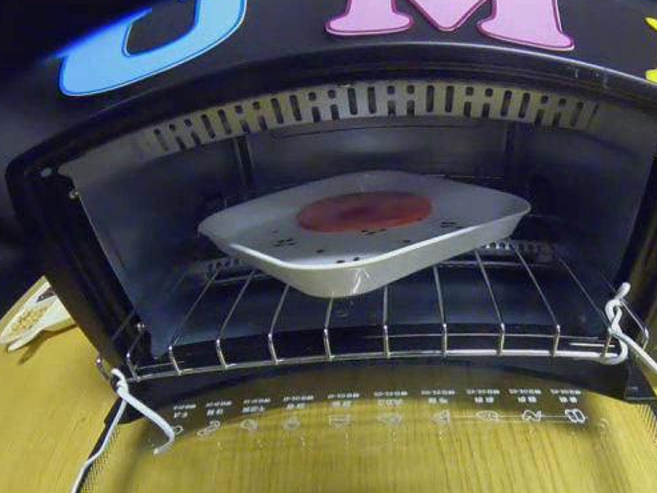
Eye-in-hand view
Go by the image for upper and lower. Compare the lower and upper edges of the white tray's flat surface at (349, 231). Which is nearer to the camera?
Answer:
lower
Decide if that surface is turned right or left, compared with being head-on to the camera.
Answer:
left
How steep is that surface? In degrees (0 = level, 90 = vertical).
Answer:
2°
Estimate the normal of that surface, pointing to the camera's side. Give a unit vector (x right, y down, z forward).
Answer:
[-0.13, -0.89, -0.45]
